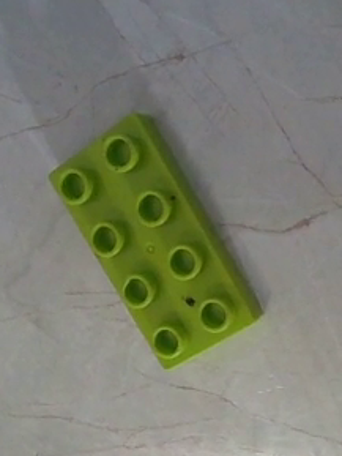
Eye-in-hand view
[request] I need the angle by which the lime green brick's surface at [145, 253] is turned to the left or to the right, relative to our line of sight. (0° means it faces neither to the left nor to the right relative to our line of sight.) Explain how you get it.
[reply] Normal (right, down, forward): (-0.33, 0.06, -0.94)
Result: left by 22°
